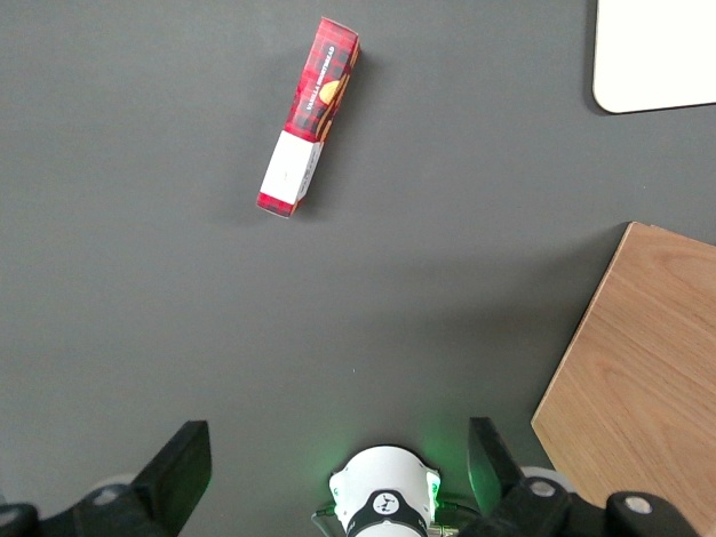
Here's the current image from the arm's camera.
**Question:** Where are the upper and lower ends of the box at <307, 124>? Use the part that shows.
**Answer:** <345, 27> and <273, 213>

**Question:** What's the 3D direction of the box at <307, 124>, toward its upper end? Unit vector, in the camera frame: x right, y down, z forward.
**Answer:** (0.40, -0.88, -0.26)

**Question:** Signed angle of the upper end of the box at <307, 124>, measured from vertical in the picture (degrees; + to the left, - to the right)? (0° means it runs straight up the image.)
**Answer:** -21

